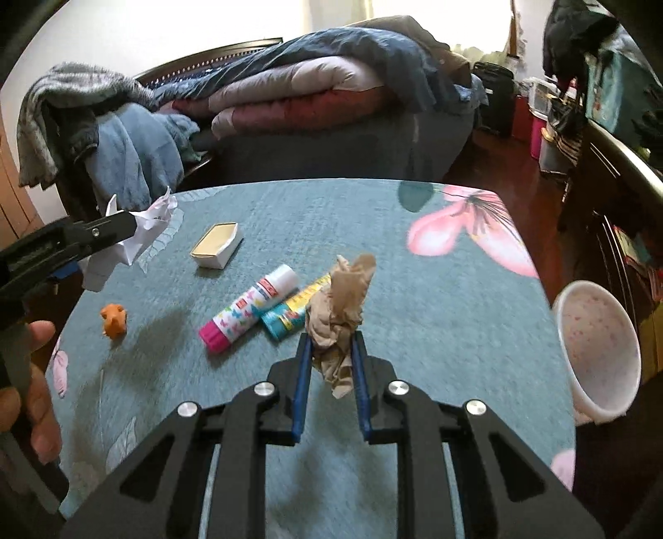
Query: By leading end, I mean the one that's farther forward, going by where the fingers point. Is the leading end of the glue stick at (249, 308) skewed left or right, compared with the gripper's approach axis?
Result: Right.
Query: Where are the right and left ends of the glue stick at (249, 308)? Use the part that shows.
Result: (294, 270) and (205, 347)
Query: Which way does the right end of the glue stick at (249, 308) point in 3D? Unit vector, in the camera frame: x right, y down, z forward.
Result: [0.67, -0.60, 0.43]
